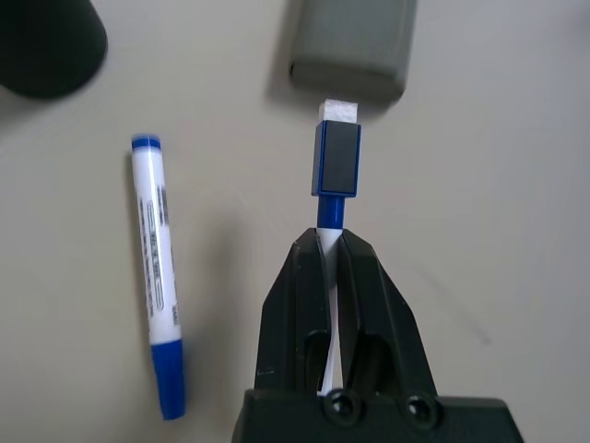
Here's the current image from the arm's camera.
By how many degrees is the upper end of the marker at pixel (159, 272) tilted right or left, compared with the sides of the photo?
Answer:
Left by 5°.
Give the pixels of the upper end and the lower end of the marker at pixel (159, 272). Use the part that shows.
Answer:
(147, 134) and (173, 419)
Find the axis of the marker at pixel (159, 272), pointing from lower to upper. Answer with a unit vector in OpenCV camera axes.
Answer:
[-0.13, -0.98, 0.12]
